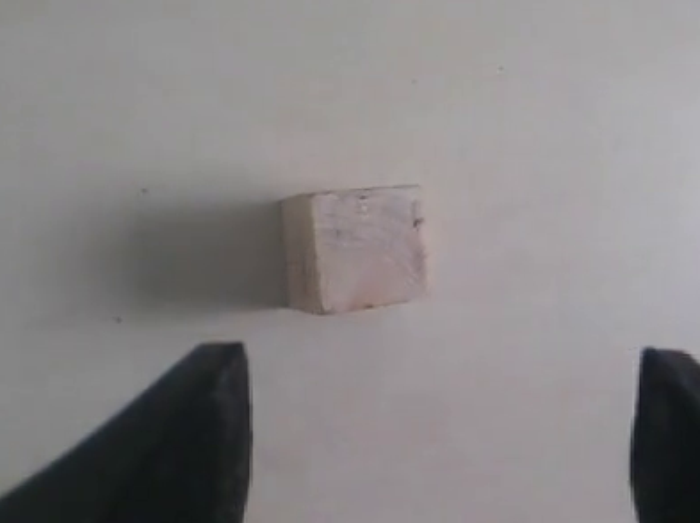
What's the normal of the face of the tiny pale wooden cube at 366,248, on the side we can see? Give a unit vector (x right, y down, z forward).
(0.31, -0.02, -0.95)
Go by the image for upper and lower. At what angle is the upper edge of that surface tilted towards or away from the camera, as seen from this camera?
2° away
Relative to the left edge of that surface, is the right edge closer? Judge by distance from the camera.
no
